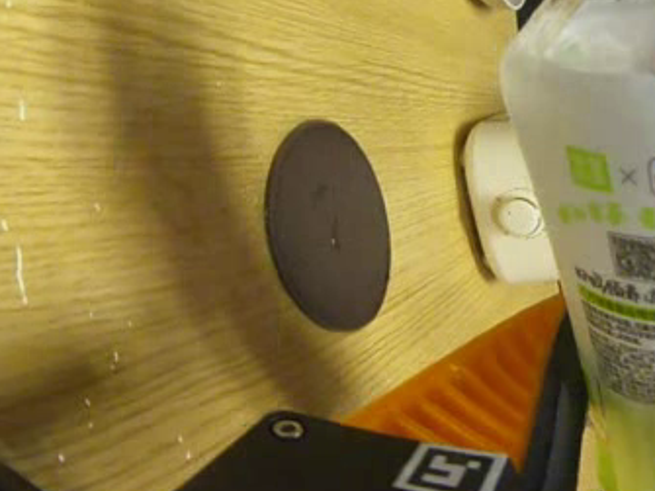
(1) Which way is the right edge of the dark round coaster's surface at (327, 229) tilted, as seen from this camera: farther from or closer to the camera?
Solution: Farther
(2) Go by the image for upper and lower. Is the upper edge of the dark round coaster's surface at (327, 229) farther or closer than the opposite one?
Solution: Farther
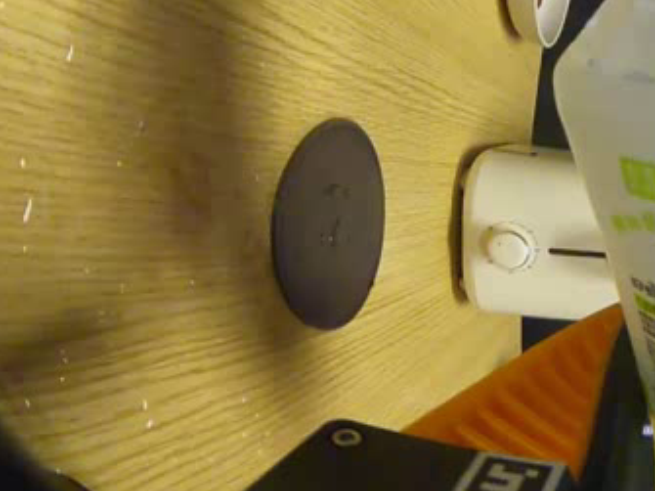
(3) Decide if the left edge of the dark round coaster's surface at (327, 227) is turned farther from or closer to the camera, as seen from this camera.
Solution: Closer
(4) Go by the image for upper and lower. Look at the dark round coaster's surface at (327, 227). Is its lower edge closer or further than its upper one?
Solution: Further
